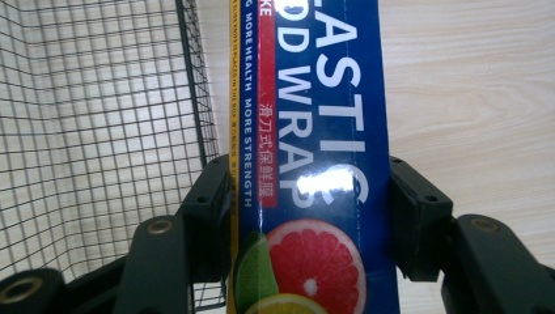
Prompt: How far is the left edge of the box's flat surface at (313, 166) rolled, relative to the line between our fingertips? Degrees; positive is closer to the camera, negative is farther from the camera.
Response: 7

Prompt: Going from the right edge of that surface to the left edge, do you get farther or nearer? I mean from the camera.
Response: Nearer.

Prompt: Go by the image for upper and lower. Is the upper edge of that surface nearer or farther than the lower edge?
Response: Farther.

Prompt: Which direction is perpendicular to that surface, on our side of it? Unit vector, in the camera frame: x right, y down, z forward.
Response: x=0.13, y=-0.19, z=-0.97

